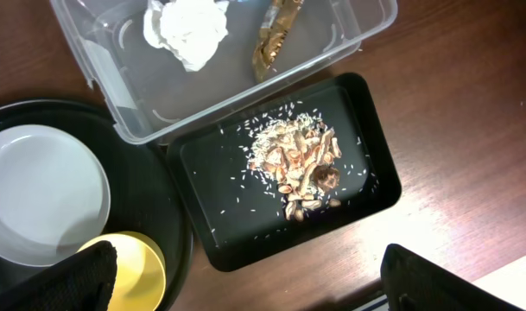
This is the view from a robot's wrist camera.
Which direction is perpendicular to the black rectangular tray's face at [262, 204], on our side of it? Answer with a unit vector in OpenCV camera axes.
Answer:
(0.10, 0.06, -0.99)
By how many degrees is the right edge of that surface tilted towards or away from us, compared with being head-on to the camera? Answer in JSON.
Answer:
{"direction": "away", "degrees": 5}
